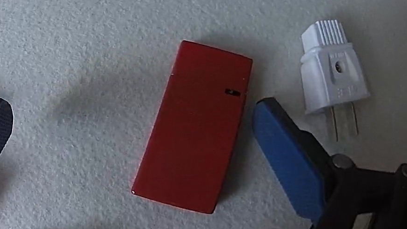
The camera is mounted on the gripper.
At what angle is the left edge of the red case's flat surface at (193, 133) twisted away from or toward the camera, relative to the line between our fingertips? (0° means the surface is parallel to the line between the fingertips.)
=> away from the camera by 6°
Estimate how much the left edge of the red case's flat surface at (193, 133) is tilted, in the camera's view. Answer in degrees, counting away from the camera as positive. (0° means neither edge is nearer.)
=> -7
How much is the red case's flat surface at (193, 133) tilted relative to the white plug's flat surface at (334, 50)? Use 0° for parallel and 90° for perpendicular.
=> 7°
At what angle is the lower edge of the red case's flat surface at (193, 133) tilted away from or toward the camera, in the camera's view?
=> toward the camera by 4°
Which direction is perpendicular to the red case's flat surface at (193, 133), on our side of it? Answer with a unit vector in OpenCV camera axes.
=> x=0.16, y=-0.14, z=-0.98
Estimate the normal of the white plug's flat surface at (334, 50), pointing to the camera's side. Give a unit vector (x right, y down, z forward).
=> x=0.11, y=-0.25, z=-0.96
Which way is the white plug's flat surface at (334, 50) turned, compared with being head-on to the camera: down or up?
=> up
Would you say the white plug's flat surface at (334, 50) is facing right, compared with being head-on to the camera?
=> yes
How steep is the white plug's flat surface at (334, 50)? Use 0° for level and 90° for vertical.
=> 6°
